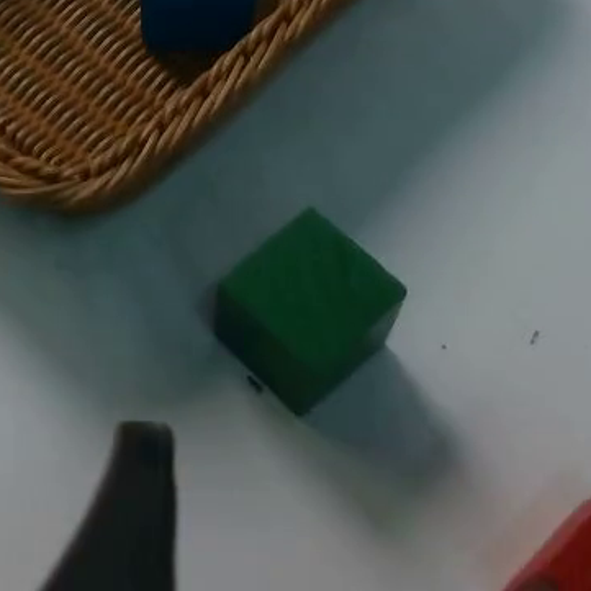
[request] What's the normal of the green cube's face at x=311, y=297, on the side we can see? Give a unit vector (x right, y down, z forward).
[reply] x=0.11, y=-0.42, z=-0.90
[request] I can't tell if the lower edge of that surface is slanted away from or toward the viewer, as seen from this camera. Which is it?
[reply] toward
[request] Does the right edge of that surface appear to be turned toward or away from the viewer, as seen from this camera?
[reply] away
